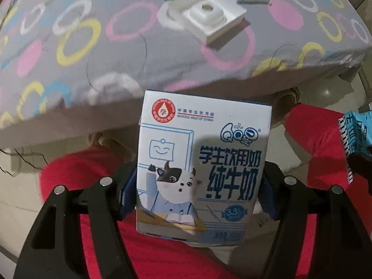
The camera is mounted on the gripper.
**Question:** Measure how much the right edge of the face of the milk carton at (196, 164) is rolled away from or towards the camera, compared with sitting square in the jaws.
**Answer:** 0°.

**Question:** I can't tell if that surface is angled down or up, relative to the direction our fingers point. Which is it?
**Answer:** Up.

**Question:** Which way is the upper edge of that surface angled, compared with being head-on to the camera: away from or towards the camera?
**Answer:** Towards the camera.

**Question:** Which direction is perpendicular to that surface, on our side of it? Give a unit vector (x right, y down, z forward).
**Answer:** [-0.06, 0.15, -0.99]

